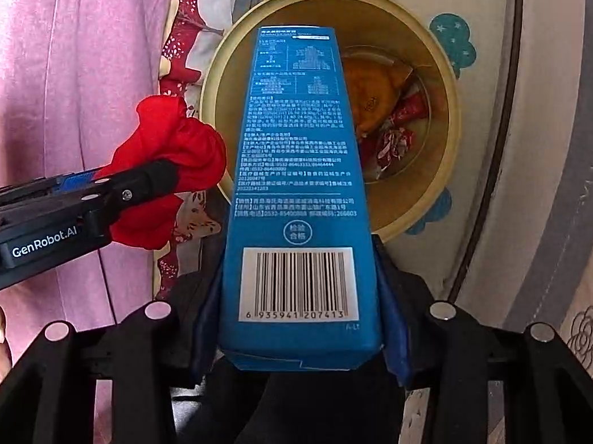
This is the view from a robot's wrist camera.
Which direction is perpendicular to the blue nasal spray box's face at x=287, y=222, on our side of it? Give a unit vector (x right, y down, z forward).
[-0.01, -0.46, -0.89]
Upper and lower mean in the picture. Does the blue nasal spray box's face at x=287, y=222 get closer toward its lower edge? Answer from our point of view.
Yes.
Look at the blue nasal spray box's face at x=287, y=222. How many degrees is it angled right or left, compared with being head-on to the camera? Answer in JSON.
{"direction": "left", "degrees": 2}
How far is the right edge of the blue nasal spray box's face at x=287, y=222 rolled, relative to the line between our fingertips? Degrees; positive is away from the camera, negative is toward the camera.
-1
